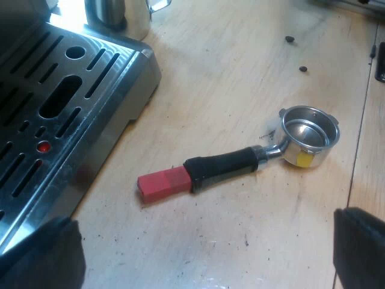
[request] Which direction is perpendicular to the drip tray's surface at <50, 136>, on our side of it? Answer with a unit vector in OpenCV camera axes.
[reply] (0.07, -0.58, -0.81)
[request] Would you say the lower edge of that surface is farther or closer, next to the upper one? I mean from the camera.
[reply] Closer
